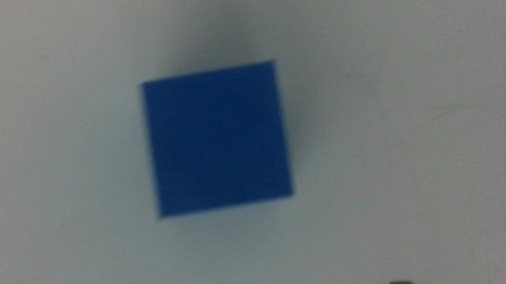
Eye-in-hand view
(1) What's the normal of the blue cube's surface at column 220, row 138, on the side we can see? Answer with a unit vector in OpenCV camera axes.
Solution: [0.10, -0.09, -0.99]
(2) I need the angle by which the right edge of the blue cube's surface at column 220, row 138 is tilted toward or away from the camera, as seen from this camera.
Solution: 3 degrees away from the camera.
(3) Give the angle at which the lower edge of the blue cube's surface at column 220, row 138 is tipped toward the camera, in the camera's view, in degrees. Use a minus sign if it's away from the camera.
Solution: 5
